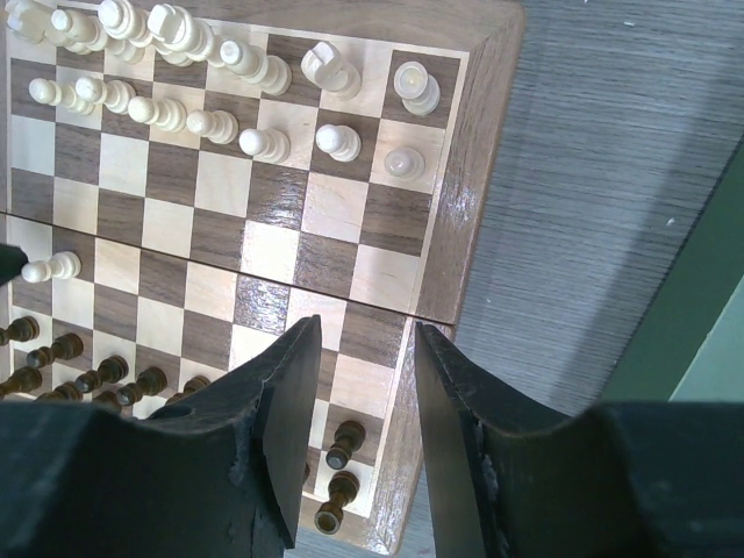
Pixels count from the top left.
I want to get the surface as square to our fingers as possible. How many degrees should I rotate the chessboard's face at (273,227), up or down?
turn it down by 39°

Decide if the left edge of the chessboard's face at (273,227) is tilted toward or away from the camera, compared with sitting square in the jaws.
away

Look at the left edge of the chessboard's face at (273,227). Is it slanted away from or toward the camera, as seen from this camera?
away

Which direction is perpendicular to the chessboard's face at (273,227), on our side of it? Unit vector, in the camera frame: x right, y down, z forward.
x=-0.24, y=0.19, z=-0.95

